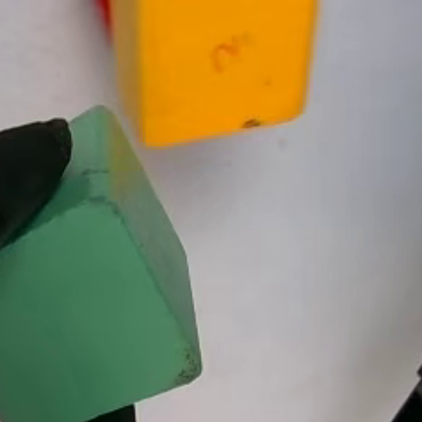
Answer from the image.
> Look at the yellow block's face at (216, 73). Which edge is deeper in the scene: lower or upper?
Lower
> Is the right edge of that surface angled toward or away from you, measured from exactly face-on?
Away
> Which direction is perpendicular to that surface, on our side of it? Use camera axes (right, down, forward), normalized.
[0.23, 0.58, -0.78]
